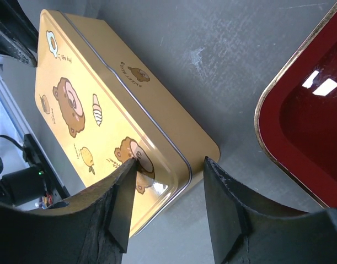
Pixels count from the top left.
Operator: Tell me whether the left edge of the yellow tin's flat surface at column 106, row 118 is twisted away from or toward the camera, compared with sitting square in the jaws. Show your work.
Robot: Normal (right, down, forward): [-0.66, 0.25, -0.71]
Line between the fingertips: [1.00, 0.01, -0.02]
Result: away
